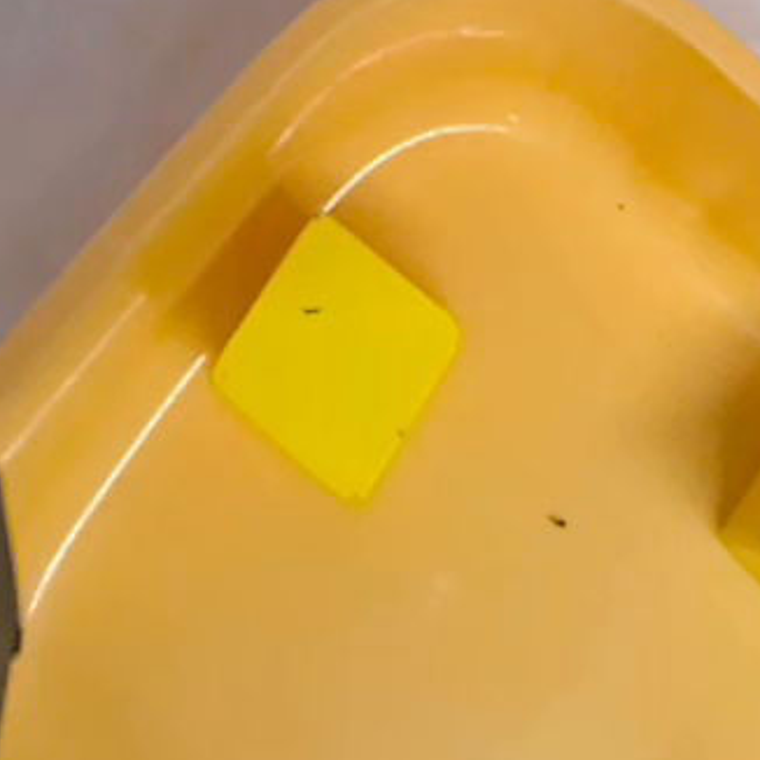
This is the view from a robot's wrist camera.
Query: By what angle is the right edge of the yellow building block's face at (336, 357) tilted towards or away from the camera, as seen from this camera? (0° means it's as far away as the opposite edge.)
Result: 0 deg
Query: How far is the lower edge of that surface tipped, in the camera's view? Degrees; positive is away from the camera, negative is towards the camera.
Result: 0
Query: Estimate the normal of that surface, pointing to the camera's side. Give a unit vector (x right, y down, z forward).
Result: (0.02, 0.01, -1.00)
